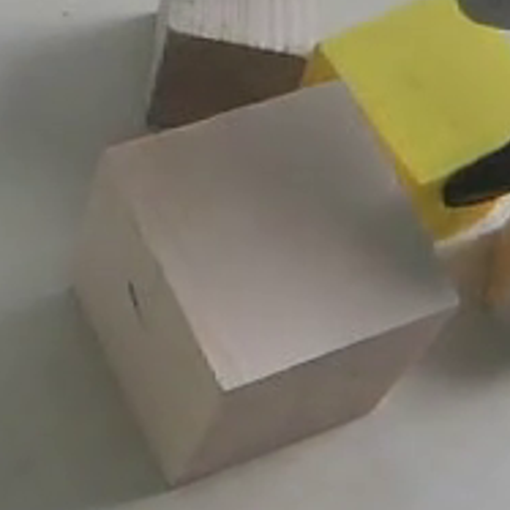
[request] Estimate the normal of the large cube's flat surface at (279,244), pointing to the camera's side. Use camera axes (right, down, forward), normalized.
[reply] x=0.23, y=-0.49, z=-0.84
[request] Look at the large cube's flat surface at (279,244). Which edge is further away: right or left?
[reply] the right edge
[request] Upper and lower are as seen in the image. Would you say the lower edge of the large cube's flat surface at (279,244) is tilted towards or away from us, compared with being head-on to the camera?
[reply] towards us
